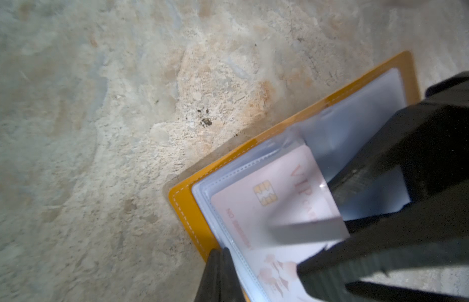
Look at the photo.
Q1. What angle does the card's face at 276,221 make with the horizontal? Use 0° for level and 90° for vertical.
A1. 27 deg.

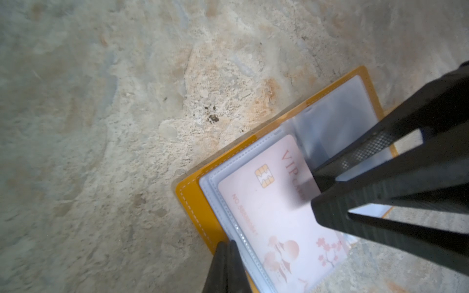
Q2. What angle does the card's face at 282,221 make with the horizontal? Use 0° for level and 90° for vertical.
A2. 2 deg.

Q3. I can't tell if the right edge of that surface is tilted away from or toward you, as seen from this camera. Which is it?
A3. Away.

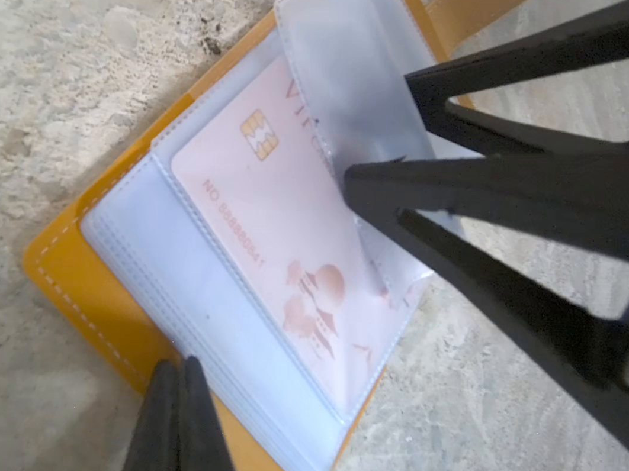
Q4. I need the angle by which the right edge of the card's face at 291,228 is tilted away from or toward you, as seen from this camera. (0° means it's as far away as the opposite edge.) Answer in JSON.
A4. {"direction": "away", "degrees": 42}

